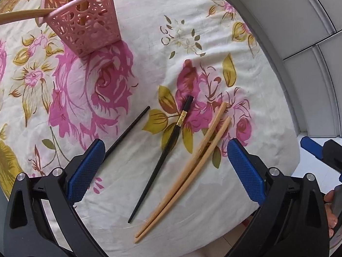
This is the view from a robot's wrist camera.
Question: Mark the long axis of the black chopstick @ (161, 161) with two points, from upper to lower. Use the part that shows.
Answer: (192, 96) and (128, 222)

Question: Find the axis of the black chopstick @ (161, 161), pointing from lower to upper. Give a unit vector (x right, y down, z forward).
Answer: (0.43, -0.90, 0.02)

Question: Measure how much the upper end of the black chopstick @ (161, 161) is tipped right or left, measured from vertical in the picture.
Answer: 27° right

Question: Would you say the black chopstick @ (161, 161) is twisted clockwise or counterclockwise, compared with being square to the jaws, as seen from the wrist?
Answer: clockwise

